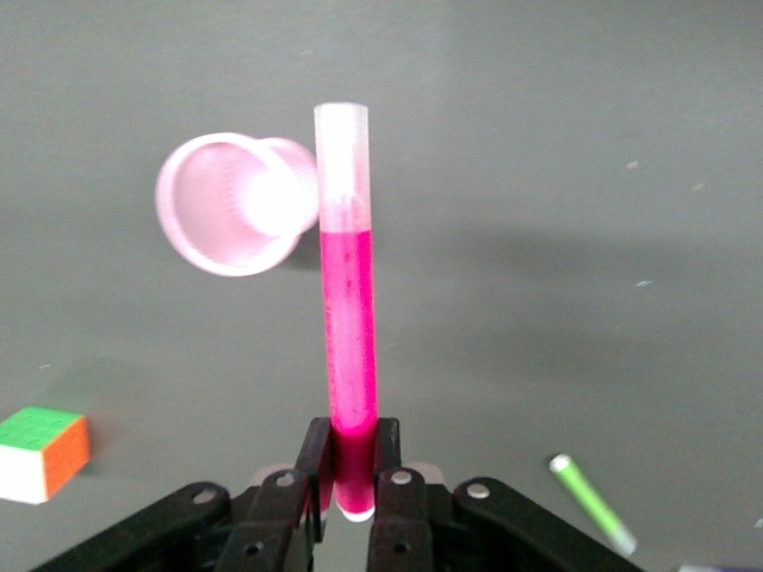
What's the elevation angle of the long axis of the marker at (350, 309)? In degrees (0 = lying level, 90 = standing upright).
7°

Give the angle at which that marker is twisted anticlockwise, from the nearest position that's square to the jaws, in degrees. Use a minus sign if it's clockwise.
0

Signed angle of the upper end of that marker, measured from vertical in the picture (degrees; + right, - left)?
-2

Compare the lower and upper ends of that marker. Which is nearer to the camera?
upper

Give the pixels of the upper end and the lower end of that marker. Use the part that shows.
(342, 104) and (358, 520)

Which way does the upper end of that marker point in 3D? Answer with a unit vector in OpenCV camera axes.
[-0.02, -0.98, -0.19]

